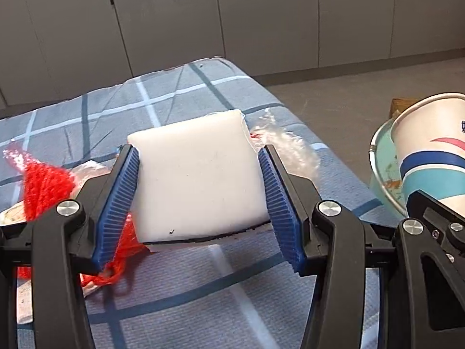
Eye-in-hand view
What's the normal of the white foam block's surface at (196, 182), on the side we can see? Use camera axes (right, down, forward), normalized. x=0.01, y=-0.30, z=-0.95
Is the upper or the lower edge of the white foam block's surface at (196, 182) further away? The upper edge.
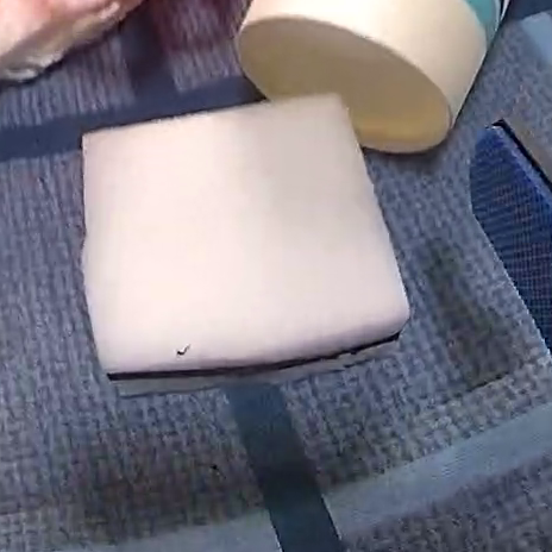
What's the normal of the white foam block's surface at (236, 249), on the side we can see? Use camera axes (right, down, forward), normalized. x=0.04, y=-0.31, z=-0.95
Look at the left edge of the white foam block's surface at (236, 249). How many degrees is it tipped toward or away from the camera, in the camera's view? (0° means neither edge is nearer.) 0°.
